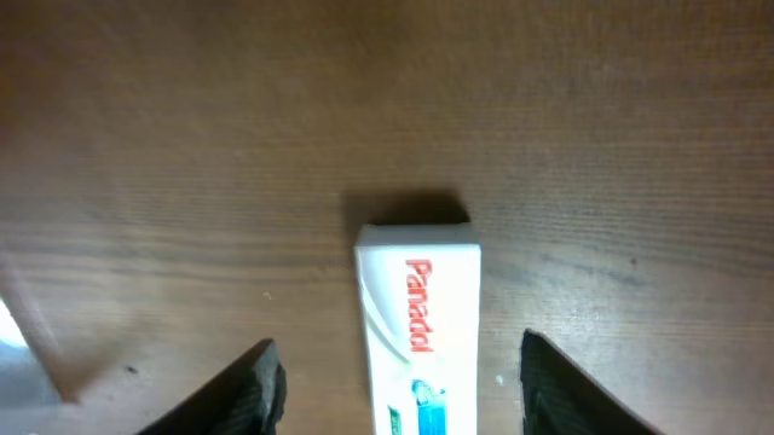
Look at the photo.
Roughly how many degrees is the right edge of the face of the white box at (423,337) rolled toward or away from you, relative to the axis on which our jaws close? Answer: 3 degrees toward
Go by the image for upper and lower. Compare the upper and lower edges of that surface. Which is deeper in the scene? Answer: lower
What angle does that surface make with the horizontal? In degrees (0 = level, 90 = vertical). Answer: 3 degrees
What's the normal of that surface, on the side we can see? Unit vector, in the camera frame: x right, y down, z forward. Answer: [-0.05, 0.37, -0.93]
